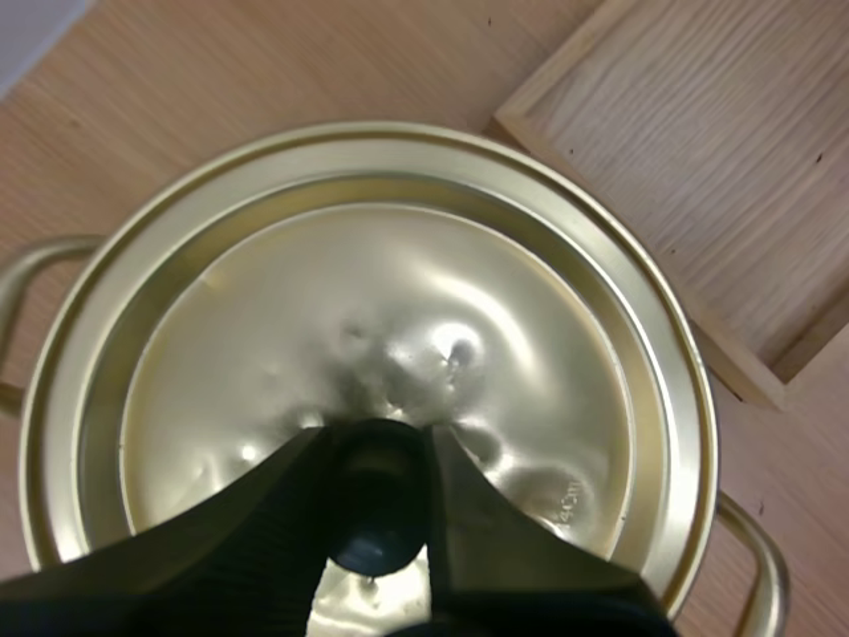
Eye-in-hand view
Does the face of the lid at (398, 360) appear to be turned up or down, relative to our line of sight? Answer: down
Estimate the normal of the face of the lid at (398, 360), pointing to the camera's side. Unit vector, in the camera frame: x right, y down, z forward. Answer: [0.02, 0.07, -1.00]
